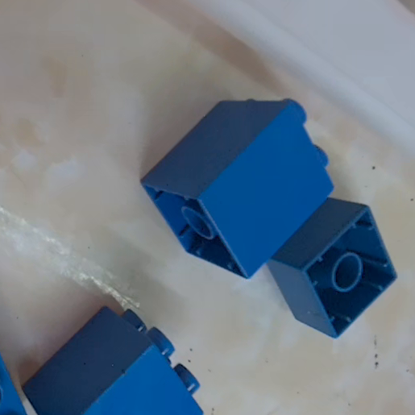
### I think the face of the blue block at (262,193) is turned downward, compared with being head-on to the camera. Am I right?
yes

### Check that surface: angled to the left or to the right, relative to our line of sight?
right

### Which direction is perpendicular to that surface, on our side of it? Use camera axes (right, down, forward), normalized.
[0.57, 0.16, -0.80]

